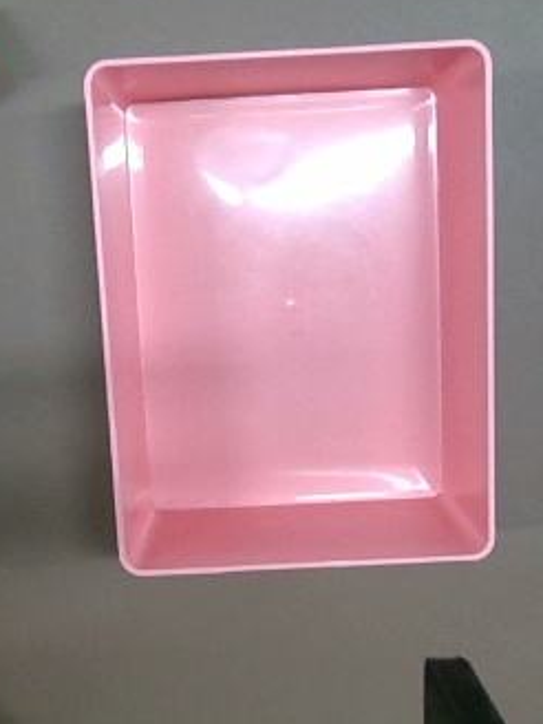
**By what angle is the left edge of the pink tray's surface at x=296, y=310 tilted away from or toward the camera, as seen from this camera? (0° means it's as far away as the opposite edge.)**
3 deg toward.

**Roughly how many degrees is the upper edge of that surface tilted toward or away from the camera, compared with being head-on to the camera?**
6 deg toward.

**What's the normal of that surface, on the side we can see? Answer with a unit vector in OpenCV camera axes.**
[0.02, 0.16, -0.99]

